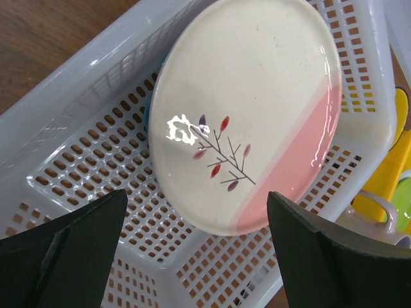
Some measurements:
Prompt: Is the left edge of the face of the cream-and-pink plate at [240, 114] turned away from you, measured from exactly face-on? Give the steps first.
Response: Normal (right, down, forward): [0.51, 0.31, -0.80]
Result: No.

